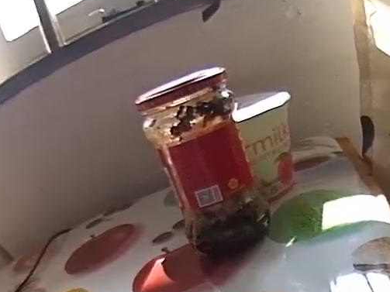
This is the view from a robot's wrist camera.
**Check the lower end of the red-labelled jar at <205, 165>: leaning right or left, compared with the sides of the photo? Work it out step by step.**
Ends: lower <238, 252>; upper <174, 80>
Result: Right

